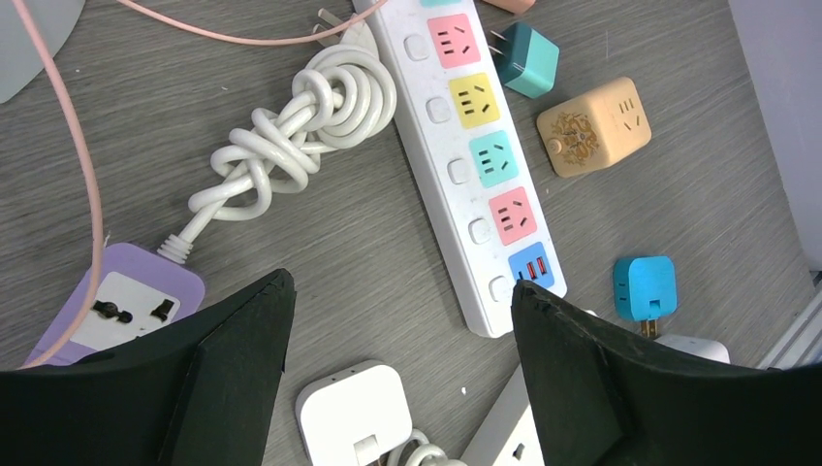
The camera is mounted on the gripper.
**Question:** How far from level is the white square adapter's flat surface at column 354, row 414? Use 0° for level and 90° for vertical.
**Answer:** 1 deg

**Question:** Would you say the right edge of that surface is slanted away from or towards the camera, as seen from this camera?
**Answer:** away from the camera

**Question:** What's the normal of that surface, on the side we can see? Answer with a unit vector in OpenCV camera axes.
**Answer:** x=0.43, y=-0.05, z=-0.90

